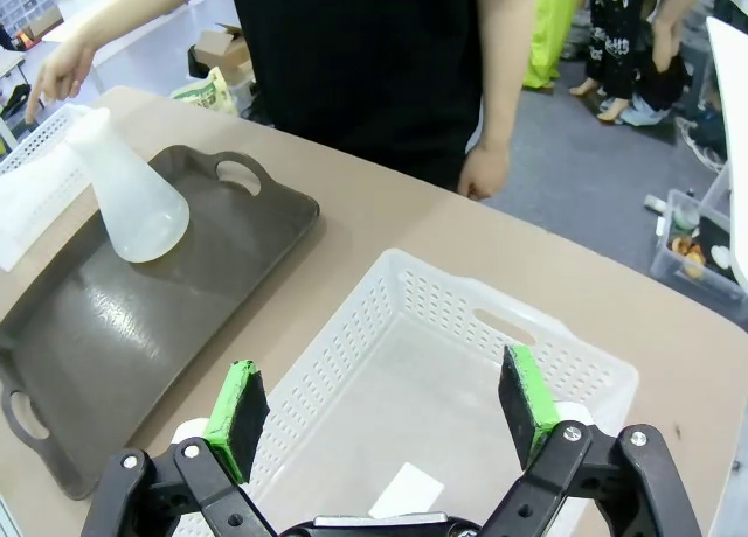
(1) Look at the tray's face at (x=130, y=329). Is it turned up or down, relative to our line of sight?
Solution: up
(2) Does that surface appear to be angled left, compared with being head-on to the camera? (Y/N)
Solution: Y
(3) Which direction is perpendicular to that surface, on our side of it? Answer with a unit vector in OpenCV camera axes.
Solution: x=-0.09, y=-0.56, z=-0.82
